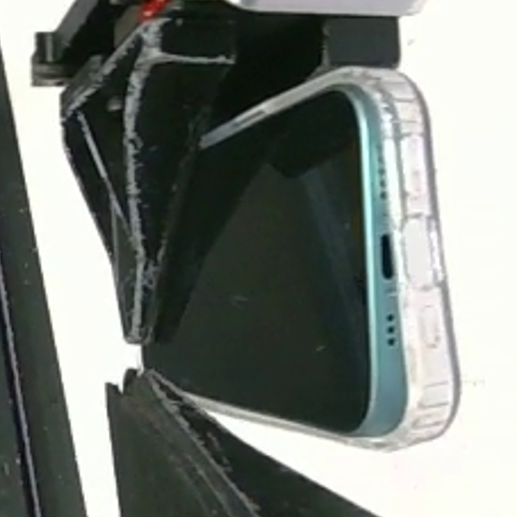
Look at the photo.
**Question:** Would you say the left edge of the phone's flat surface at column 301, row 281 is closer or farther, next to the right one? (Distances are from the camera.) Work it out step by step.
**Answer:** Normal (right, down, forward): [-0.91, -0.03, -0.42]
Result: Farther

